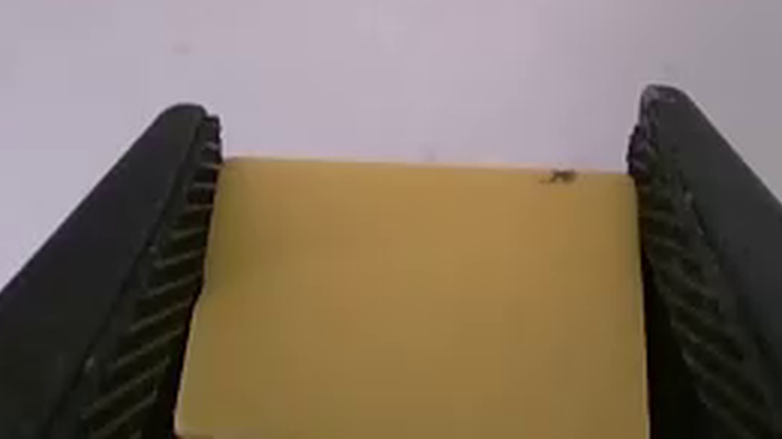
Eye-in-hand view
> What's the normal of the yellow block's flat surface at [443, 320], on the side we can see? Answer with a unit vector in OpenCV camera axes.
[-0.06, -0.31, -0.95]
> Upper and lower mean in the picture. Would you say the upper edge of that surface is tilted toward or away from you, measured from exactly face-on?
away
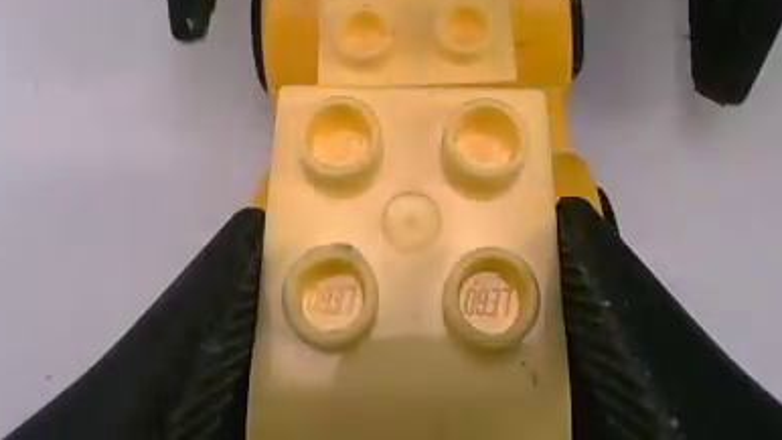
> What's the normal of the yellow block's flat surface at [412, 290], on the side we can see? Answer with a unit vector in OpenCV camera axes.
[-0.05, -0.23, -0.97]
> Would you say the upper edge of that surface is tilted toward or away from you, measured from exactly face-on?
away
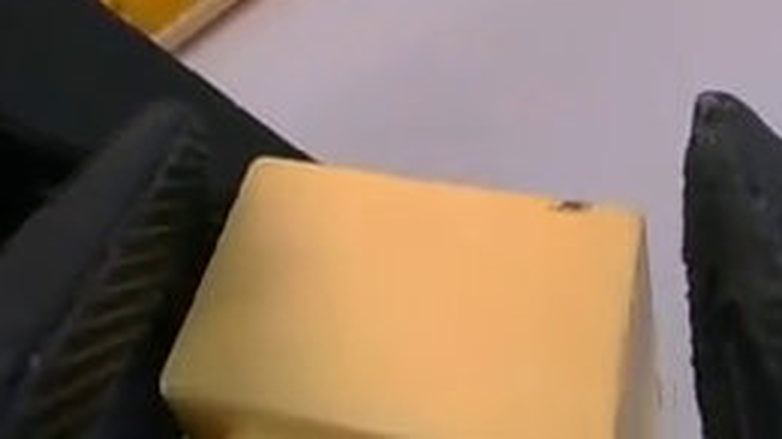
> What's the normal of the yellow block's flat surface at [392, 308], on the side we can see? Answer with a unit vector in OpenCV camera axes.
[-0.14, -0.51, -0.85]
